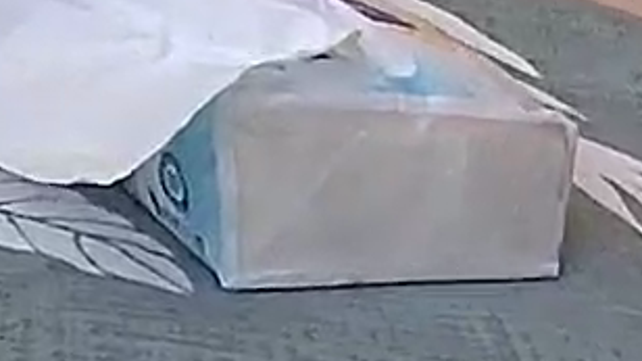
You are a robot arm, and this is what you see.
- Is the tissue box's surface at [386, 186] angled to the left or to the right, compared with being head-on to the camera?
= To the right
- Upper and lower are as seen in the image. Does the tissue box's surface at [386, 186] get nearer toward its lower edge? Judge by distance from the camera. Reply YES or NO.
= NO
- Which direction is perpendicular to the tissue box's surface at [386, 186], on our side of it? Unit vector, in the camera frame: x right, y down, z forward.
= (0.50, 0.37, -0.78)
